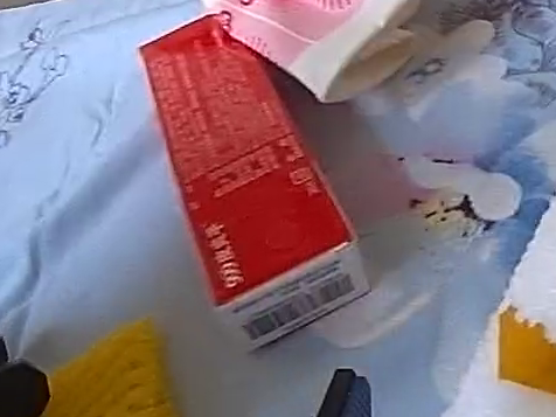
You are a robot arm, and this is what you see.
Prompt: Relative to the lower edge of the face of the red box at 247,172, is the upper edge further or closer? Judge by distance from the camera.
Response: Further

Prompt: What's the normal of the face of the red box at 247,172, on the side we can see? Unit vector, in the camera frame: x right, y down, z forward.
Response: (-0.33, -0.63, -0.71)

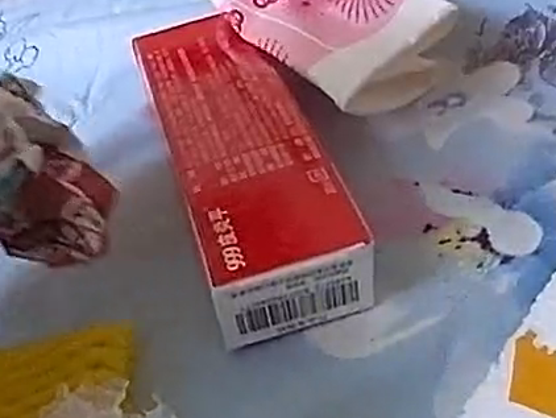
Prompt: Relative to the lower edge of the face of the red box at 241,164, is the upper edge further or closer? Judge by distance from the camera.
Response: Further

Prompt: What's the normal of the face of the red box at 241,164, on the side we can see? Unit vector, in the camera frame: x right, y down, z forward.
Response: (-0.15, -0.74, -0.65)

